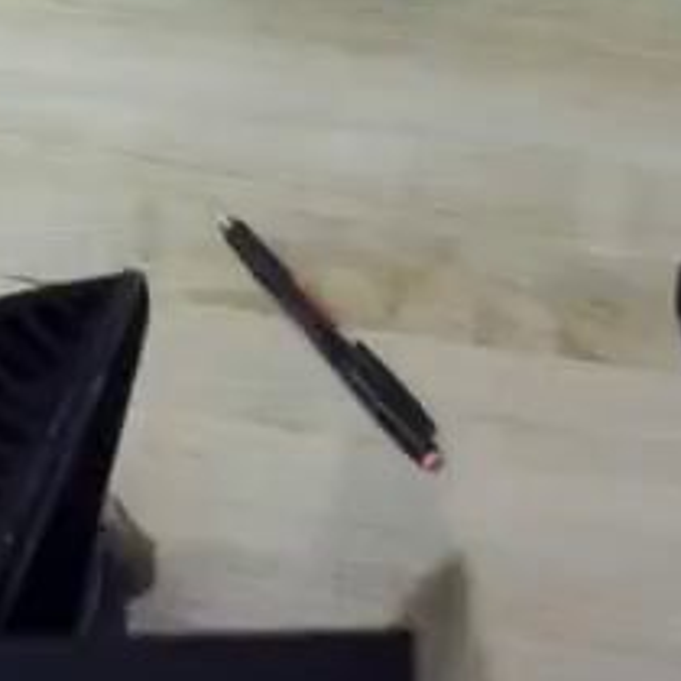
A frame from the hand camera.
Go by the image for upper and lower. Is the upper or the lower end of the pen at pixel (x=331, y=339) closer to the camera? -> the lower end
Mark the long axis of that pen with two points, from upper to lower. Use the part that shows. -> (x=218, y=218) and (x=445, y=462)
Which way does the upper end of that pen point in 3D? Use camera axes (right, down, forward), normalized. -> (-0.64, -0.68, 0.37)
